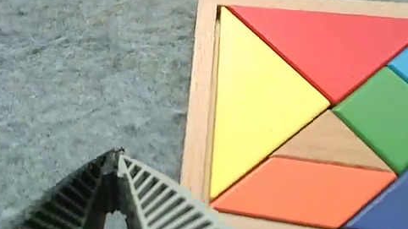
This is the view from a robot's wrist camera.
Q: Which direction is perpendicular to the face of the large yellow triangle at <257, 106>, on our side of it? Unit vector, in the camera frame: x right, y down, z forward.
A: [0.05, -0.37, -0.93]
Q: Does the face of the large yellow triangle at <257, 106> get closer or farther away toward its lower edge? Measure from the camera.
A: closer
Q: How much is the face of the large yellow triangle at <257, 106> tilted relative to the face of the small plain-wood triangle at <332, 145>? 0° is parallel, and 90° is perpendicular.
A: 1°
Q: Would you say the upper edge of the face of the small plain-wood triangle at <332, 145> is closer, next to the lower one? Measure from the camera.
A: no
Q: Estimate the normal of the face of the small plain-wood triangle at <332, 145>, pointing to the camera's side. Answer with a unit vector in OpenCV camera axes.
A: [0.07, -0.37, -0.93]
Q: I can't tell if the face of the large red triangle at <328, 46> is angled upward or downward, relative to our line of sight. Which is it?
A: up
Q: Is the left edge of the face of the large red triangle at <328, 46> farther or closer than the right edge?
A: closer
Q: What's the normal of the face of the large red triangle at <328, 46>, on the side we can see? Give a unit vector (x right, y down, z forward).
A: [0.07, -0.39, -0.92]
